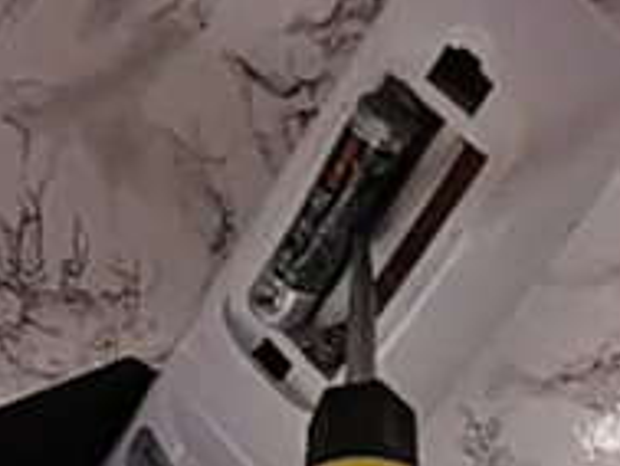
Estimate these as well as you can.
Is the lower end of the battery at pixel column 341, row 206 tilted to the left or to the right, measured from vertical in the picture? Left
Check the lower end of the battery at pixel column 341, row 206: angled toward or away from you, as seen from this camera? Away
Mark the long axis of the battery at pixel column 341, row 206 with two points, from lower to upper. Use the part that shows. column 269, row 324 and column 411, row 88
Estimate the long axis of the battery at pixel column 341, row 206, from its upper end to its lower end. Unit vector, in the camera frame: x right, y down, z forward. [-0.45, 0.76, 0.48]
